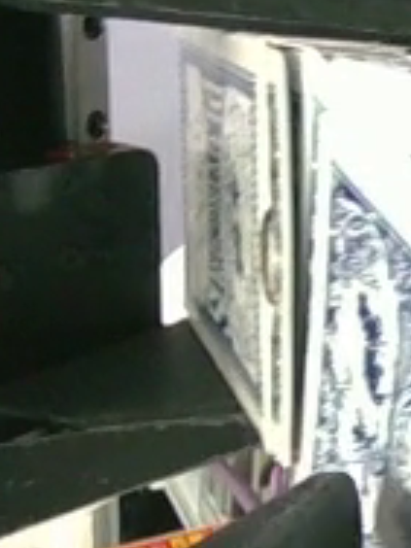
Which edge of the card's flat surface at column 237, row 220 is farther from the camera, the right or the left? the left edge
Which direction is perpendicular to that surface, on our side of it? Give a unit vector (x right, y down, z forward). (-0.98, 0.07, -0.18)
